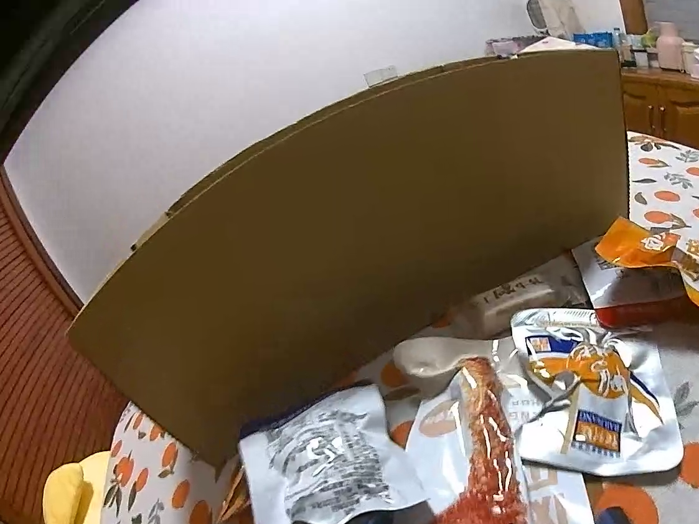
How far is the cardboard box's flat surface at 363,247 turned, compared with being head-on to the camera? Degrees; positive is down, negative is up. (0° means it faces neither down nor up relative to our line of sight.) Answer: 21
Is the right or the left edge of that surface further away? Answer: right
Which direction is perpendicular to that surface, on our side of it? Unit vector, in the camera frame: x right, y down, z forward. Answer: (0.24, 0.37, -0.90)
